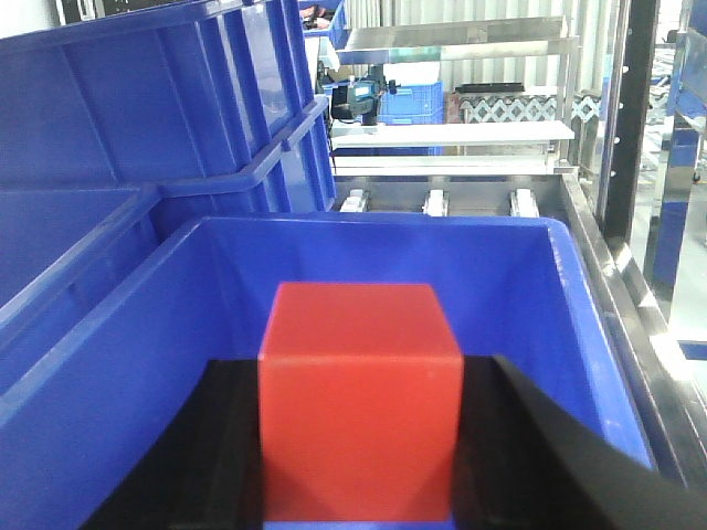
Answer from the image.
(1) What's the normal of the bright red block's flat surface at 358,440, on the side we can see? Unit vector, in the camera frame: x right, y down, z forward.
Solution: x=0.09, y=0.35, z=-0.93
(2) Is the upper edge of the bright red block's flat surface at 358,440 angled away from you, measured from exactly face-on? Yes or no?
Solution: no
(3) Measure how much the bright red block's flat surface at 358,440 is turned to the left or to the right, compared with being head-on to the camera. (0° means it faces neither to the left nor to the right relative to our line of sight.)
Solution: right by 7 degrees
